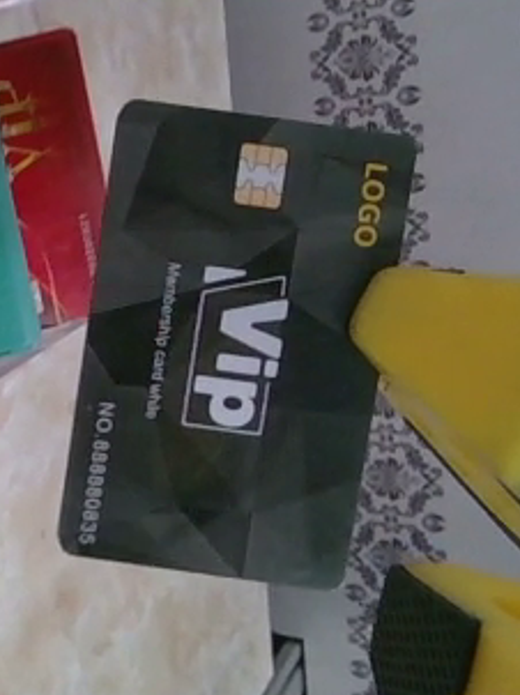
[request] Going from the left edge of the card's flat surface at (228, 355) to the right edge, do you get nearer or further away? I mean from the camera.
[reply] Further away
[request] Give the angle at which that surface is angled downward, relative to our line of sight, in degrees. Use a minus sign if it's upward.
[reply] 9
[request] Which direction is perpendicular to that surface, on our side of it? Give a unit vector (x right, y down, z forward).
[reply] (0.23, 0.14, -0.96)
